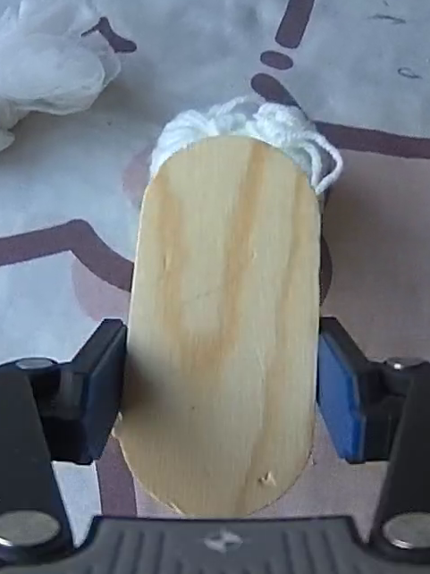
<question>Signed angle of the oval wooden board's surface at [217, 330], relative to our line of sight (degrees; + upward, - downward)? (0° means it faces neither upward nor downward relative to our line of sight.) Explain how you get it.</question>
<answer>Normal (right, down, forward): [0.03, -0.18, -0.98]
Result: 6</answer>
